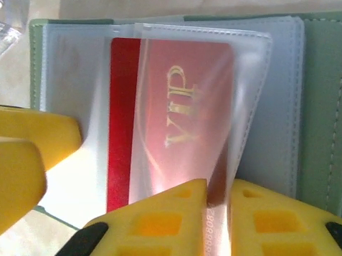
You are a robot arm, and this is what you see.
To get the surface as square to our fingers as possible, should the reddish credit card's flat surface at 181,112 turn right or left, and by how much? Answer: Turn it right by 32°
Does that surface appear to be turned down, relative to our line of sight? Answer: Yes
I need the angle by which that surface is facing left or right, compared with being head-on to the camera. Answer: Left by 37°
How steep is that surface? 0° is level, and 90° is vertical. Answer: 2°
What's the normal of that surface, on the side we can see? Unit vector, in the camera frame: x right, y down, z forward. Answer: (-0.63, 0.16, -0.76)
